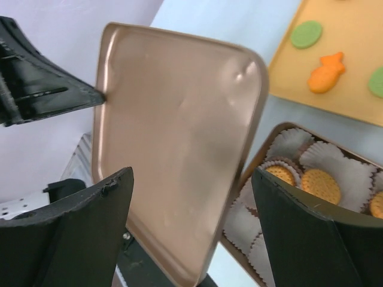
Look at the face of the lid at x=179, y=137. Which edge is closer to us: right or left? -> the right edge
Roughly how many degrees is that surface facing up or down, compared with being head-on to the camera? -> 4 degrees down
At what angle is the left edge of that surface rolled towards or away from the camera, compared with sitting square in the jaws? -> 44 degrees away from the camera
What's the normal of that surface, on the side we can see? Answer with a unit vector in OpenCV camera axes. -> x=-0.71, y=0.07, z=-0.70
